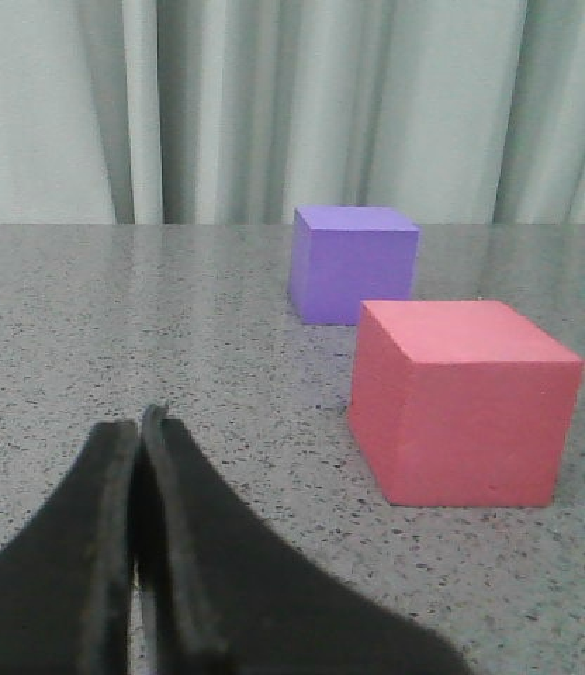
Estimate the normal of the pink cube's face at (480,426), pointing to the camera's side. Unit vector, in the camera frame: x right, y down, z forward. (0.17, 0.41, -0.90)
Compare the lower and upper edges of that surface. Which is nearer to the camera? Upper
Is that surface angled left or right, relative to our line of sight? Right
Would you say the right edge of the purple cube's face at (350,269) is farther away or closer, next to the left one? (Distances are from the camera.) Farther away
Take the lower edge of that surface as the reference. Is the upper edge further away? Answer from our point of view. Nope
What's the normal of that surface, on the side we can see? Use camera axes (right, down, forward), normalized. (0.13, 0.39, -0.91)
